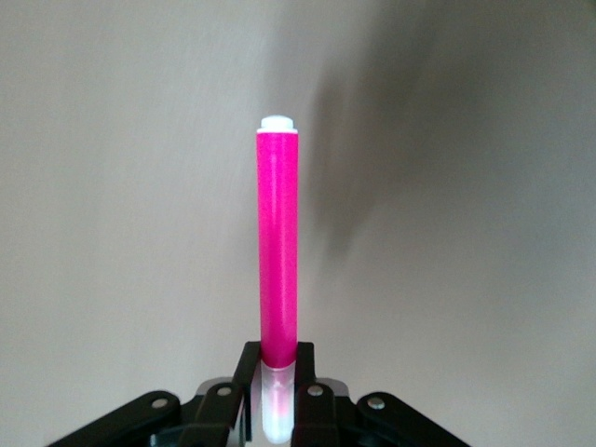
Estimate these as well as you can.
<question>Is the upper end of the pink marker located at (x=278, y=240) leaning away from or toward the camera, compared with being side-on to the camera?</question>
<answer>Toward the camera</answer>
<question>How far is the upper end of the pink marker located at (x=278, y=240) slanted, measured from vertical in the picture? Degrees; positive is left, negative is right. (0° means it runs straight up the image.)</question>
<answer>0</answer>
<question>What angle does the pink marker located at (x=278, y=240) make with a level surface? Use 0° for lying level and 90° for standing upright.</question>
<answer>6°</answer>
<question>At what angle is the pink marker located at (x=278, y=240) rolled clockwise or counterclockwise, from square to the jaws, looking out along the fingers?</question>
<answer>Clockwise by 2°</answer>
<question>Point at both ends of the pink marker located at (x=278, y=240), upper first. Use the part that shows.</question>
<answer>(x=278, y=116) and (x=279, y=368)</answer>
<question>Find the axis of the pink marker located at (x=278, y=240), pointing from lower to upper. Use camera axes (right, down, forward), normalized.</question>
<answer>x=0.01, y=-0.96, z=-0.29</answer>
